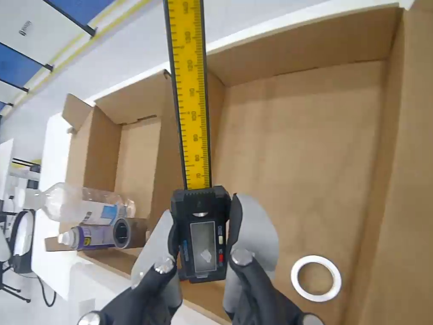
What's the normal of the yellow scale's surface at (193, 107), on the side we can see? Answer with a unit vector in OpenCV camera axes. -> (0.14, 0.27, -0.95)
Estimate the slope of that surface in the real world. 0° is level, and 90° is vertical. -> 51 degrees
